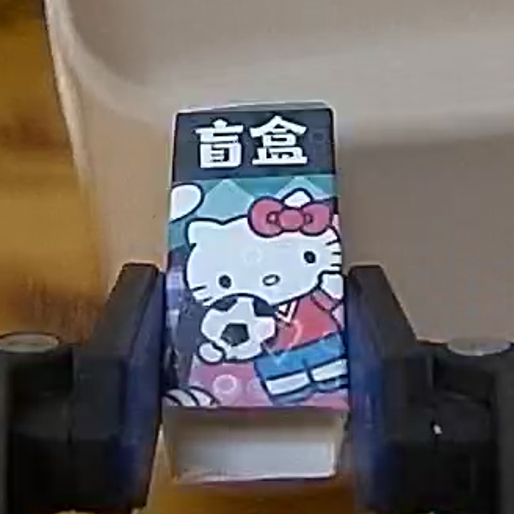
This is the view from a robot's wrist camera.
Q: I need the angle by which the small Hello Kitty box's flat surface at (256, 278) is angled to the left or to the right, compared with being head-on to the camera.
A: to the left by 4 deg
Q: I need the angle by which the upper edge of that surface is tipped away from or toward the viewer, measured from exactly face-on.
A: away from the viewer by 35 deg
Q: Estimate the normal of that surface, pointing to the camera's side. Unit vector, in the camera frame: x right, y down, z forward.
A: [-0.05, -0.59, -0.81]
